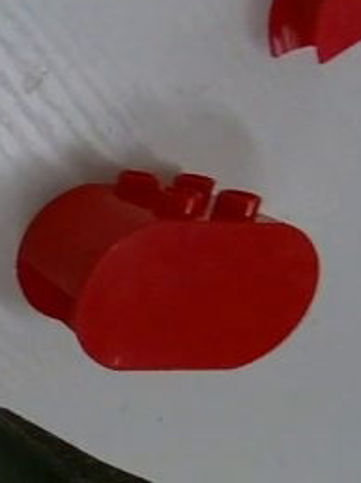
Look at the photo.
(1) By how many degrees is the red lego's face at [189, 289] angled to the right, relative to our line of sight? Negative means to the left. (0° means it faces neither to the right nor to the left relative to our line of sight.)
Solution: 38
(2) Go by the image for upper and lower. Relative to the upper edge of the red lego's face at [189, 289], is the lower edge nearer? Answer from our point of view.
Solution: No
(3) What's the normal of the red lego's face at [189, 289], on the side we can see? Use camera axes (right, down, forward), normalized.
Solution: (0.57, 0.33, -0.75)
